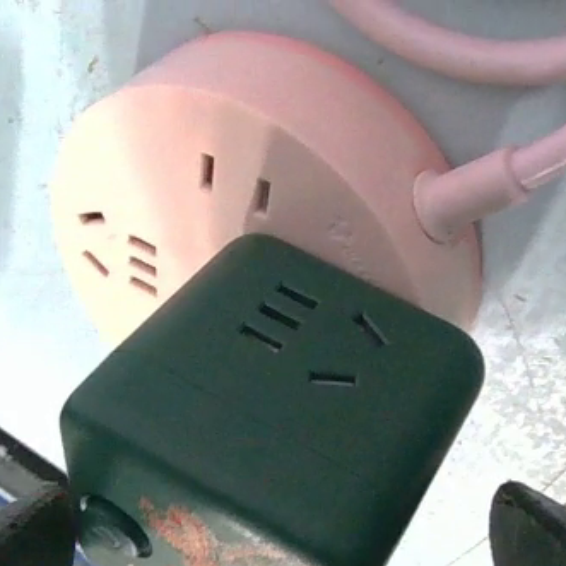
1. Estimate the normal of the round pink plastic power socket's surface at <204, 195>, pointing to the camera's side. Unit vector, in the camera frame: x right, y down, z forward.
(-0.51, 0.50, -0.70)
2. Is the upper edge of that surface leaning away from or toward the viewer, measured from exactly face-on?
toward
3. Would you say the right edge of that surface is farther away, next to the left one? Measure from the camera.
no
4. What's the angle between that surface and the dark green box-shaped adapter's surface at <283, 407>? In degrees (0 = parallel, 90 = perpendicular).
83°
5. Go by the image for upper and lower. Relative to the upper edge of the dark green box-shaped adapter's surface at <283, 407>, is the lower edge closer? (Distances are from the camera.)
yes
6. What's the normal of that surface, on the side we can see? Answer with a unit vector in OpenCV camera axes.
(0.09, -0.69, -0.72)
